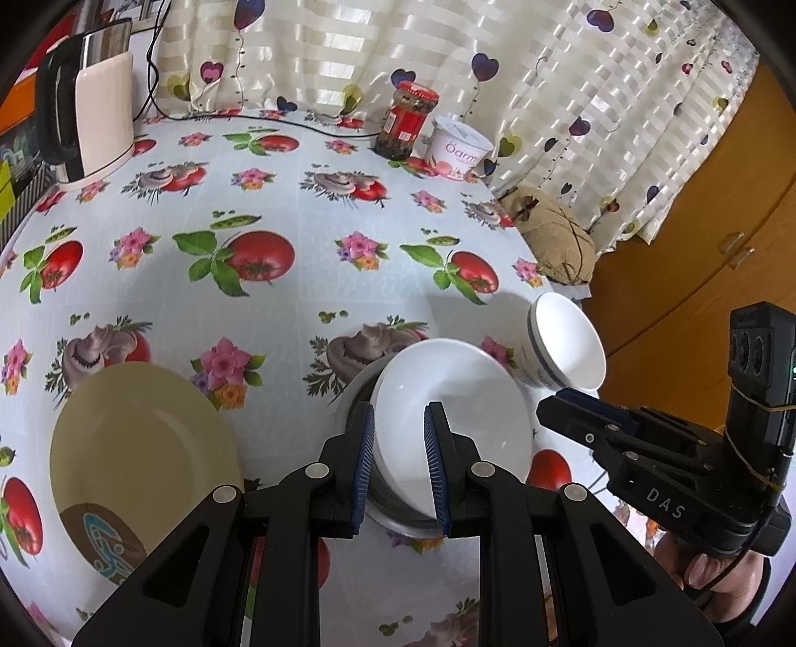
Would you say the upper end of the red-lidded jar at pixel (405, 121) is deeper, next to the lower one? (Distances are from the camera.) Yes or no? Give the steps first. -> Ends: upper (424, 86); lower (387, 158)
Axis, lower to upper (right, down, forward): x=0.39, y=-0.50, z=-0.77
Result: no
